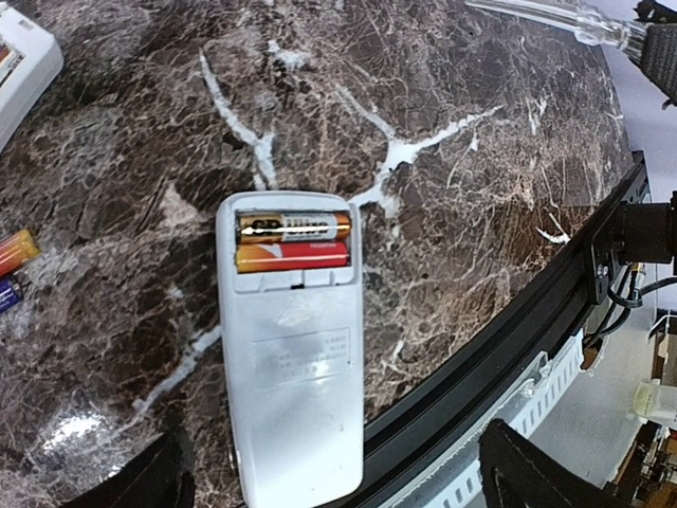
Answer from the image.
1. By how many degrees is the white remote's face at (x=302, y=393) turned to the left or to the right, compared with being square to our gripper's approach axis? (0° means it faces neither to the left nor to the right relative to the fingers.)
28 degrees right
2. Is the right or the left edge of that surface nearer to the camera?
left
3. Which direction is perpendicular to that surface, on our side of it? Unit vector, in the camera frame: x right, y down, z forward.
(0.46, 0.04, -0.89)
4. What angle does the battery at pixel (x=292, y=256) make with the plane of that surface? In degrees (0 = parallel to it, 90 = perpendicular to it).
1 degree
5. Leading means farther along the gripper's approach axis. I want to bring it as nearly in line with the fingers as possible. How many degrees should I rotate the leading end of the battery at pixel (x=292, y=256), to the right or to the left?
turn it 64 degrees left
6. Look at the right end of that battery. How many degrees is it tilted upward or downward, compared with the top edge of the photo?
4 degrees up
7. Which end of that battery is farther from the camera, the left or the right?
right
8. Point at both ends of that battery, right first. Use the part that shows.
(x=347, y=252) and (x=236, y=260)
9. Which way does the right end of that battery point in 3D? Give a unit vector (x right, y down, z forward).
(0.88, -0.06, 0.47)
